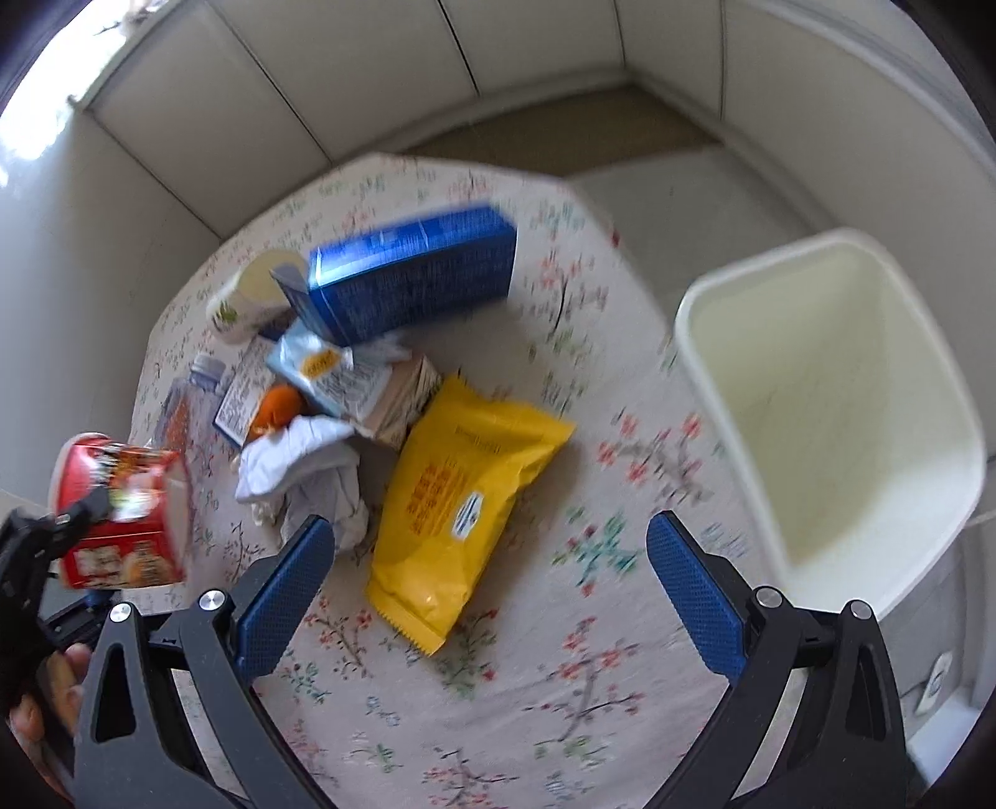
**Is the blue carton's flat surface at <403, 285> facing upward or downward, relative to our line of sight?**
Down.

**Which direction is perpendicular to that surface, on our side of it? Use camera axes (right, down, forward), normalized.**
[0.30, 0.85, -0.44]

